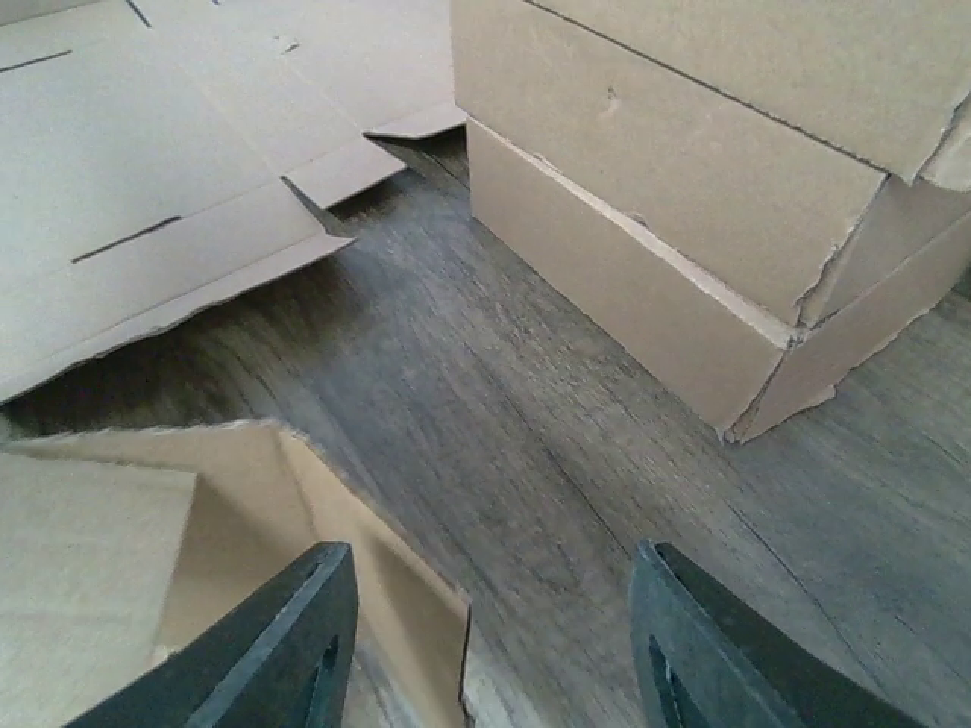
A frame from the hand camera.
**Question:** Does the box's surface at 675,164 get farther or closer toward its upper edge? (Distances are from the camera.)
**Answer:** Closer.

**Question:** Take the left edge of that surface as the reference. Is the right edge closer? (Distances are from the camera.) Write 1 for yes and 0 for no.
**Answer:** 1

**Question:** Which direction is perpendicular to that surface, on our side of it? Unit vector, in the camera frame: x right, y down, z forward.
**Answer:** (-0.78, 0.52, -0.34)

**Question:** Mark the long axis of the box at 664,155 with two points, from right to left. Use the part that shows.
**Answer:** 897,292 and 443,27

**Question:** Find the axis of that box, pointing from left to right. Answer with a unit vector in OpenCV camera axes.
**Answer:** (0.62, 0.62, -0.48)

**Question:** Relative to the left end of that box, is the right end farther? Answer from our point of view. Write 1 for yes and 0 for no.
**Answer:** 0

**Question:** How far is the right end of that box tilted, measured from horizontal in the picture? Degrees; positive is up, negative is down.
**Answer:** -30

